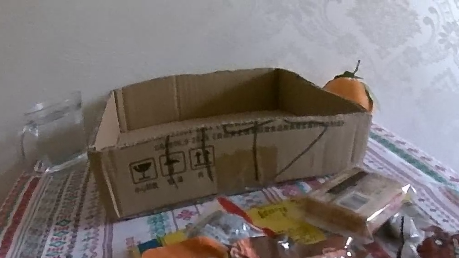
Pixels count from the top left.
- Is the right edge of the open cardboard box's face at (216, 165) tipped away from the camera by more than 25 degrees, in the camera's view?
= nope
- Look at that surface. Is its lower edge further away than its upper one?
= yep
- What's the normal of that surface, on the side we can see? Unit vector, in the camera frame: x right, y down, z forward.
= (0.26, 0.33, -0.91)
